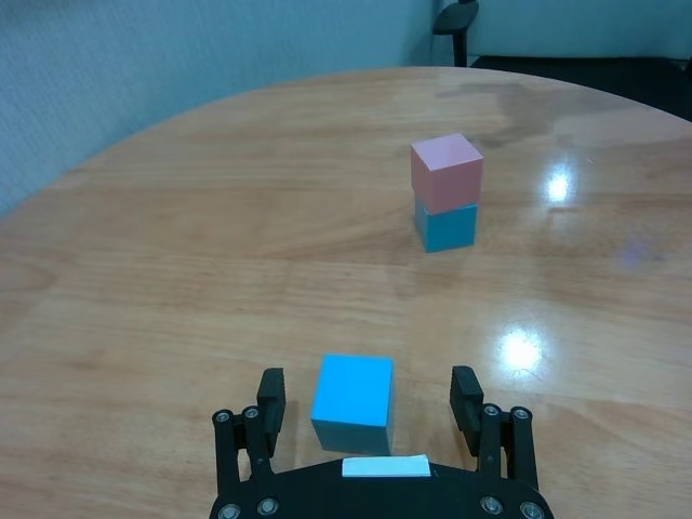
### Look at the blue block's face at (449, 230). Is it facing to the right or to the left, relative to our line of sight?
To the right.

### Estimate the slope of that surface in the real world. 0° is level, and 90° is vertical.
90°.

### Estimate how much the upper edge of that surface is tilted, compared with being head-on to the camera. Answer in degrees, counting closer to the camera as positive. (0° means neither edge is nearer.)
41

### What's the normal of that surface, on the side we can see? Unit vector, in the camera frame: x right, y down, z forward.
x=0.13, y=0.68, z=-0.72

